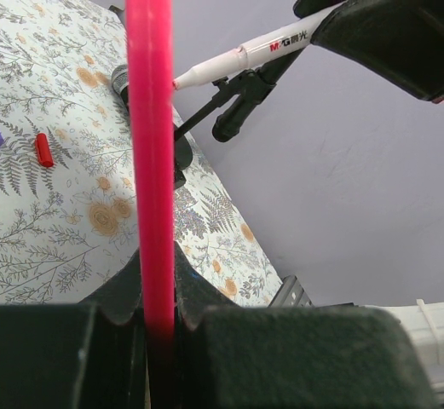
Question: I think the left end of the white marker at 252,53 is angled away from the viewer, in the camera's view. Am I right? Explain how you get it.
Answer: Ends: left 174,87; right 344,13
Axis, right to left (right, down, forward): (-0.92, 0.37, -0.07)
Result: nope

